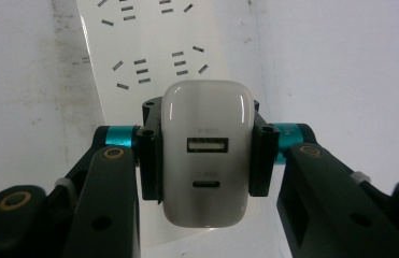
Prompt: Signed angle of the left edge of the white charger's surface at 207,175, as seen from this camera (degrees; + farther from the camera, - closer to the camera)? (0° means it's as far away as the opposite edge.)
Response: -6

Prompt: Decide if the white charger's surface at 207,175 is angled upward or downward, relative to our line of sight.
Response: down

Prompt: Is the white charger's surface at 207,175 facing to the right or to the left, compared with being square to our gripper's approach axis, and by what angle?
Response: 1° left

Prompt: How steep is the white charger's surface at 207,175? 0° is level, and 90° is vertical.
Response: 14°

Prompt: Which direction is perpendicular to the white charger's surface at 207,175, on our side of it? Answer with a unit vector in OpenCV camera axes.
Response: x=0.08, y=0.19, z=-0.98

